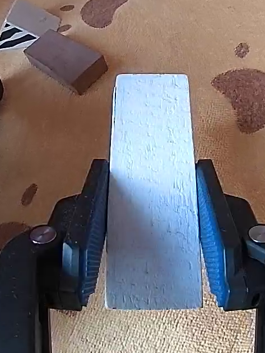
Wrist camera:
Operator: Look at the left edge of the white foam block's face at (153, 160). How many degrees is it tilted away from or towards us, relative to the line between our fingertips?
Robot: 2 deg away
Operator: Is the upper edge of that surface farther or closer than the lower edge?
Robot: farther
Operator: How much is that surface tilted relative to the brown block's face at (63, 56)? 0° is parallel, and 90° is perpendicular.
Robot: 10 deg
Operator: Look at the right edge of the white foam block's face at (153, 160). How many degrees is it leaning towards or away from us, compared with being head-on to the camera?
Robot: 2 deg towards
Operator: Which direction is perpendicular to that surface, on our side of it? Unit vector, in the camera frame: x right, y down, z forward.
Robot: (-0.08, -0.37, -0.93)
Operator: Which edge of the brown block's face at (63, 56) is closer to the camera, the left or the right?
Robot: right
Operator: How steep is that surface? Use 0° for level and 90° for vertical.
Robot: 2 deg
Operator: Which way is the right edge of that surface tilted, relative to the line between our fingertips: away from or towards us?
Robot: towards
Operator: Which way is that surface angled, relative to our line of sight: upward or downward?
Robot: up
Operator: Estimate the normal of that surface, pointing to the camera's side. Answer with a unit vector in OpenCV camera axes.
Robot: (-0.25, -0.39, -0.88)
